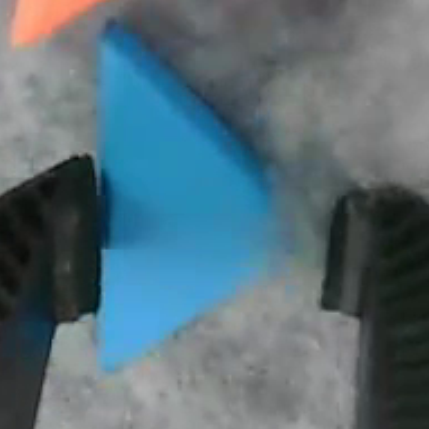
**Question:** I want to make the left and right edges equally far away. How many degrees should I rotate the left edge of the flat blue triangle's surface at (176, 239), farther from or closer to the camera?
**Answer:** turn it 8° closer to the camera

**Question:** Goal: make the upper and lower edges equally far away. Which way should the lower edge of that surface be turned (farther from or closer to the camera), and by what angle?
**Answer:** turn it 36° closer to the camera

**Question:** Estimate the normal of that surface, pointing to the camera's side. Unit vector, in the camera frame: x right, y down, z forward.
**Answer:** (-0.08, 0.57, -0.82)

